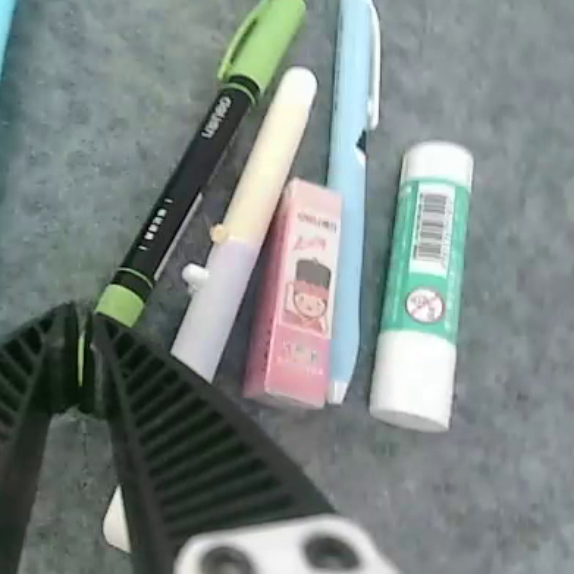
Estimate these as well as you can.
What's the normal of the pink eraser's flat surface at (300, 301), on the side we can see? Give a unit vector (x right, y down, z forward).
(0.43, -0.25, -0.87)

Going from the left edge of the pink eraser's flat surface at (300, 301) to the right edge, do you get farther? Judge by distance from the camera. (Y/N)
Y

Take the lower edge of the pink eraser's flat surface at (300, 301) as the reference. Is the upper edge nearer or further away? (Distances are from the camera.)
further away

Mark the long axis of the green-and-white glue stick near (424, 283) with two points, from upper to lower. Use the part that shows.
(441, 141) and (407, 428)

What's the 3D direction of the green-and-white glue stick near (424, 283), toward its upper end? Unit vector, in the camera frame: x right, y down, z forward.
(0.19, -0.93, 0.32)

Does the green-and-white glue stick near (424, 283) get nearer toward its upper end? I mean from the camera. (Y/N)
N

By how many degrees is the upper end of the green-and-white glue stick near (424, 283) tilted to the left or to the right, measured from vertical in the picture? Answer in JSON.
{"direction": "right", "degrees": 7}

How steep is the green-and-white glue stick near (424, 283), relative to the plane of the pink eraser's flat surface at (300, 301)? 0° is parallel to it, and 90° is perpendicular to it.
2 deg

